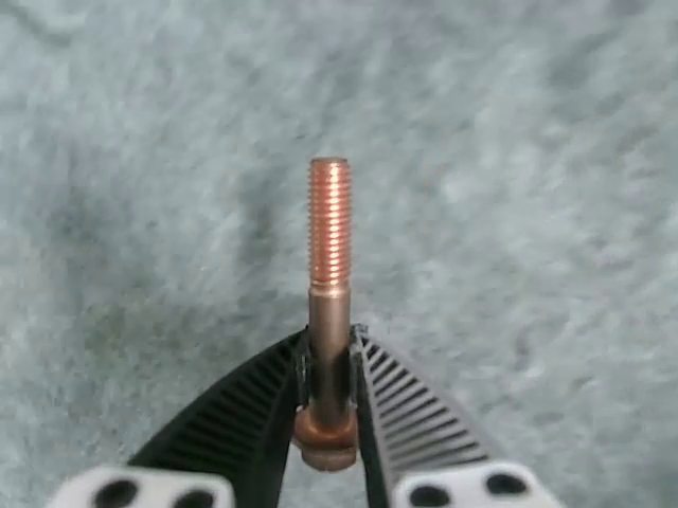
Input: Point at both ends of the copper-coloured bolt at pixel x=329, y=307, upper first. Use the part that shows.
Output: x=332, y=158 and x=327, y=469
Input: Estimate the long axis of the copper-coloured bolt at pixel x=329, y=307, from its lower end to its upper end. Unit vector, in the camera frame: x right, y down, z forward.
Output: x=0.02, y=-0.97, z=-0.25
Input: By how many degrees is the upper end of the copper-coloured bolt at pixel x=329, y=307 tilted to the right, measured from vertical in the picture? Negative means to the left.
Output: 1
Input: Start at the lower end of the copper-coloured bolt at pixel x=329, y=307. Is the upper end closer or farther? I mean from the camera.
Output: closer
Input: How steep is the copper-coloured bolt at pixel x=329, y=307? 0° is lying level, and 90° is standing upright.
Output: 7°
